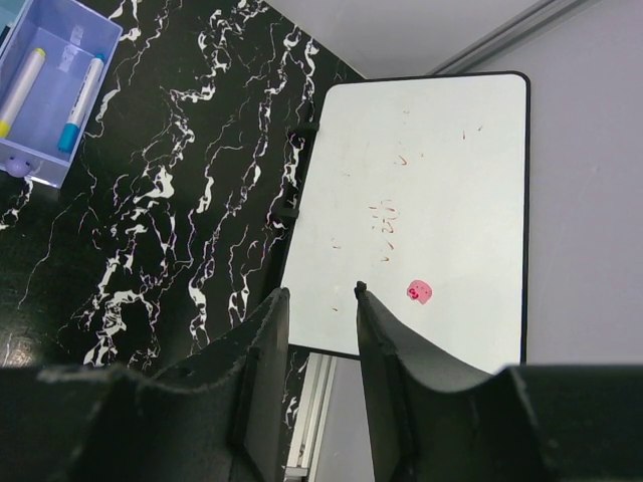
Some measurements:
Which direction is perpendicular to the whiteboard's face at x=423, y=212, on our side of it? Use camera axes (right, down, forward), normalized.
[-0.30, -0.38, -0.87]
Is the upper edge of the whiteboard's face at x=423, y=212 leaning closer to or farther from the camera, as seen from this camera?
farther
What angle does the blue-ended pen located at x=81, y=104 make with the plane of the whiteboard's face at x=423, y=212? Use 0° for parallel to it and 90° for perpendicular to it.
3 deg
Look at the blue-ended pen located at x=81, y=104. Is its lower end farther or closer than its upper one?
closer
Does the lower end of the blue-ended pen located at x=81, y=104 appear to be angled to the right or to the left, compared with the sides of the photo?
left
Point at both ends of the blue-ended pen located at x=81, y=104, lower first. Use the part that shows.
x=63, y=151 and x=101, y=55
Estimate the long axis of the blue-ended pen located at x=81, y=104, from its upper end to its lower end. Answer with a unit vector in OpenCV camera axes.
[-0.15, 0.94, -0.30]
